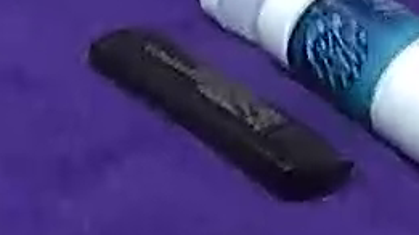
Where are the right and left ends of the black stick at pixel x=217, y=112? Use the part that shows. x=334, y=196 and x=97, y=35
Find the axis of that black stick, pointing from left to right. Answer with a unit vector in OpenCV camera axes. [0.65, 0.48, -0.60]
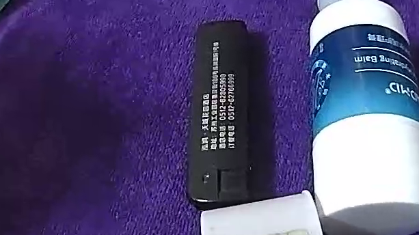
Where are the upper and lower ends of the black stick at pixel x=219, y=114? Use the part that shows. x=224, y=20 and x=217, y=208
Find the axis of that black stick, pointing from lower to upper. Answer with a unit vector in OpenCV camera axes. [0.04, -0.85, 0.53]
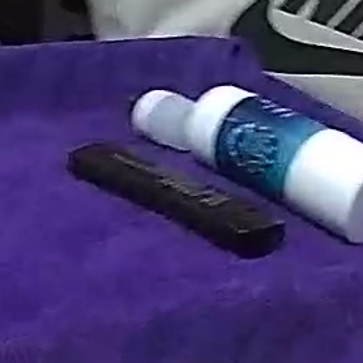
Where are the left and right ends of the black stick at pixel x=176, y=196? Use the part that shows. x=71, y=150 and x=279, y=248
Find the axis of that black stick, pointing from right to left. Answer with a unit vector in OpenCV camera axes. [-0.76, -0.36, 0.53]
